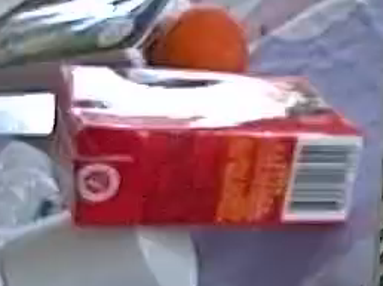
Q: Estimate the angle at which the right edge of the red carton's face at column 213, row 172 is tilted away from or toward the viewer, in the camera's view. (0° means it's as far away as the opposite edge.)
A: away by 17 degrees
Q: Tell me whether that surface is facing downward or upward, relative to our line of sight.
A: down
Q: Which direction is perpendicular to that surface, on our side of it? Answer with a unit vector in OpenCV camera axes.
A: x=0.26, y=0.27, z=-0.93
